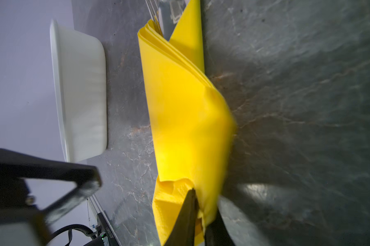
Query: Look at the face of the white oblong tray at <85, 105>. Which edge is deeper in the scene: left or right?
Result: Right.
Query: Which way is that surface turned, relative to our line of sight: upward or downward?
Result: Down.
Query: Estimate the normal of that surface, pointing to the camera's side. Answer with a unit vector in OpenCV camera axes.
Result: x=0.77, y=0.26, z=-0.58
